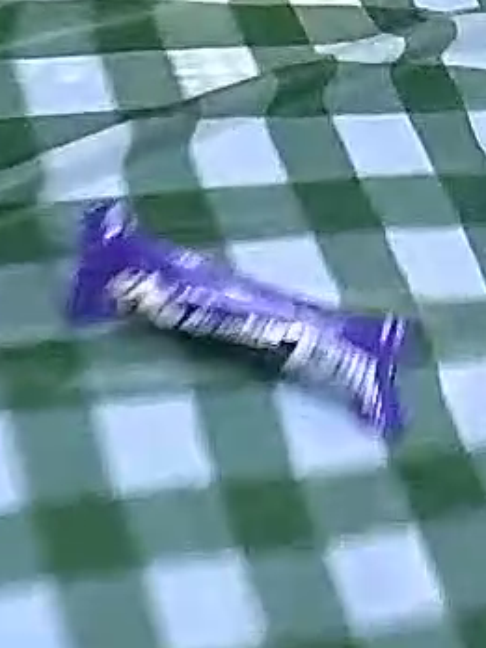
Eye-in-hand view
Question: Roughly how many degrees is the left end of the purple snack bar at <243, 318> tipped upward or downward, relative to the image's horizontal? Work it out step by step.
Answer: Ends: left <68, 250>; right <417, 389>
Result: up by 22 degrees

